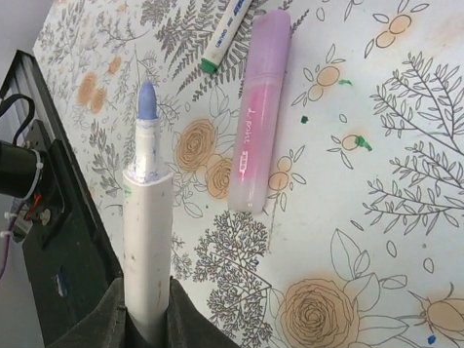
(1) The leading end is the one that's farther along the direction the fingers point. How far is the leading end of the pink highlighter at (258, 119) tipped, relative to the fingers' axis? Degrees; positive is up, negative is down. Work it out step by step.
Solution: Ends: upper (274, 10); lower (244, 212)
Axis, lower to upper (right, down, forward): (0.13, -0.97, 0.21)
Fingers: (-0.14, -0.65, 0.75)
Result: 39
